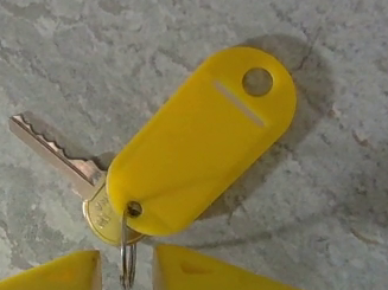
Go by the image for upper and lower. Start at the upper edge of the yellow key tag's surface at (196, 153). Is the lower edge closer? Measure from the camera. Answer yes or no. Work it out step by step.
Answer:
Normal (right, down, forward): (-0.03, 0.20, -0.98)
Result: No
